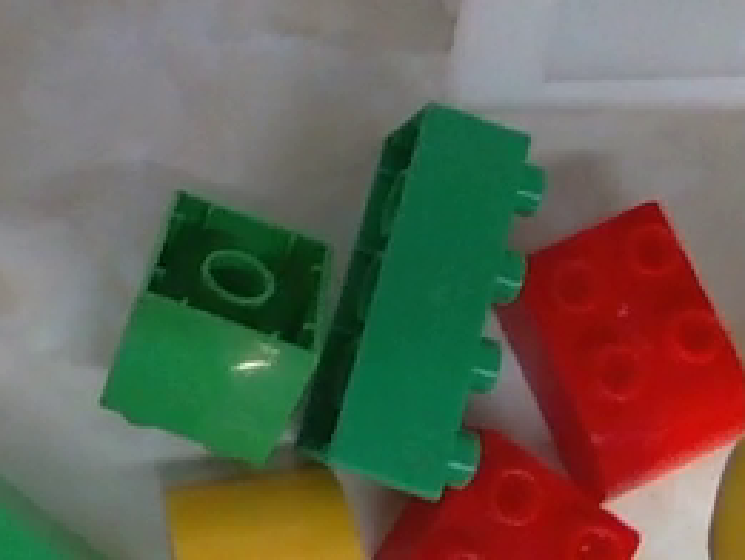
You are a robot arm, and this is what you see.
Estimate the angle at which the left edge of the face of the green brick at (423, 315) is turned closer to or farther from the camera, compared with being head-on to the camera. Closer to the camera by 17°.
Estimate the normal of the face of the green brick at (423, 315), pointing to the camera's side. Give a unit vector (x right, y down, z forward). x=0.25, y=-0.07, z=-0.97
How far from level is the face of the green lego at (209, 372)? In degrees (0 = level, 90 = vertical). 43°.
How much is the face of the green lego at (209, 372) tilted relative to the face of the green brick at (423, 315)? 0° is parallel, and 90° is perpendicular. 43°.
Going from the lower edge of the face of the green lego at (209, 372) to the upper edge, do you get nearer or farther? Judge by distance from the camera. Nearer.
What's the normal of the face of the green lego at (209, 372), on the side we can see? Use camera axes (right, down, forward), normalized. x=-0.05, y=0.59, z=-0.81
